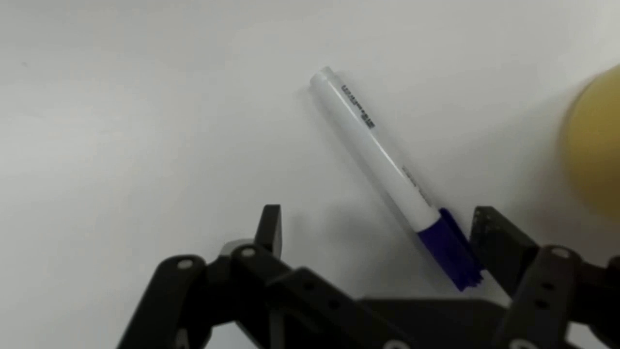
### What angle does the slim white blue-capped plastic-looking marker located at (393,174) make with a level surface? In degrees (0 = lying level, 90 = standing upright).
8°

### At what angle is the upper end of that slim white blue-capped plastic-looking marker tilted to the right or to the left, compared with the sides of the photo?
to the left by 37°

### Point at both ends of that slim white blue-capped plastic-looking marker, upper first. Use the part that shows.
(317,72) and (476,285)

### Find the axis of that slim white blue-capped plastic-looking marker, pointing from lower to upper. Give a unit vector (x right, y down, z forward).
(-0.57, -0.81, 0.15)

